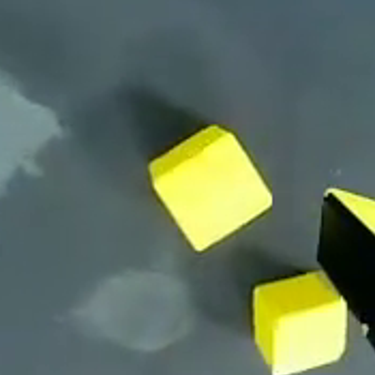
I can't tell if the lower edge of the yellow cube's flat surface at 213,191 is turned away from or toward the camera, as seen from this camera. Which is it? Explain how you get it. Normal (right, down, forward): x=0.11, y=0.22, z=-0.97
Result: away from the camera
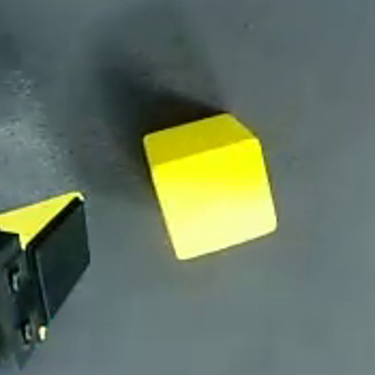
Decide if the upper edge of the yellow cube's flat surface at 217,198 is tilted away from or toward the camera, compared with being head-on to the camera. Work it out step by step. Normal (right, down, forward): x=0.16, y=0.35, z=-0.92
Result: toward the camera
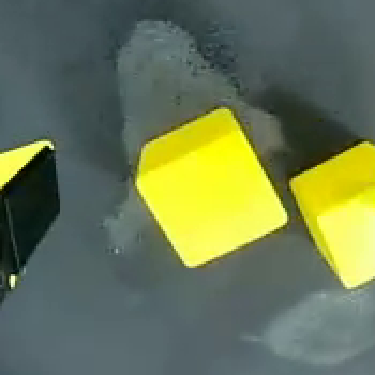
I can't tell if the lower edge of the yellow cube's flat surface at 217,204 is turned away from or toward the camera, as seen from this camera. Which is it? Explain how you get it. Normal (right, down, forward): x=0.12, y=0.33, z=-0.94
Result: away from the camera
